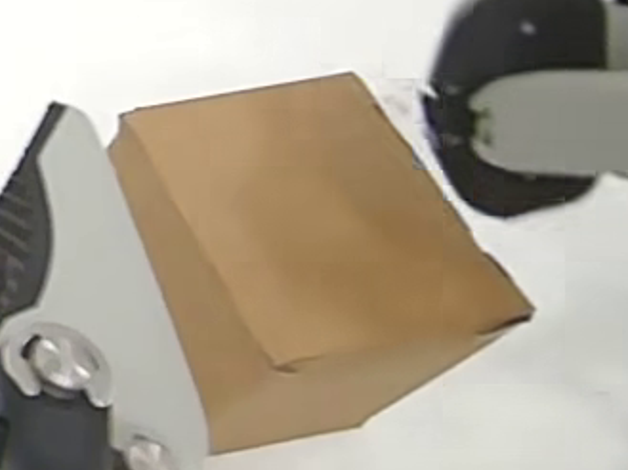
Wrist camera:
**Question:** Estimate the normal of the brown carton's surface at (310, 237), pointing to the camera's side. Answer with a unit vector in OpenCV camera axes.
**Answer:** (0.45, -0.51, -0.73)

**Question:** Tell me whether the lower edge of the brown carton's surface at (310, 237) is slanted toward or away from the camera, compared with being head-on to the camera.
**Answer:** Toward the camera

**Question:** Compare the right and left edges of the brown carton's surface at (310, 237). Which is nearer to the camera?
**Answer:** The left edge

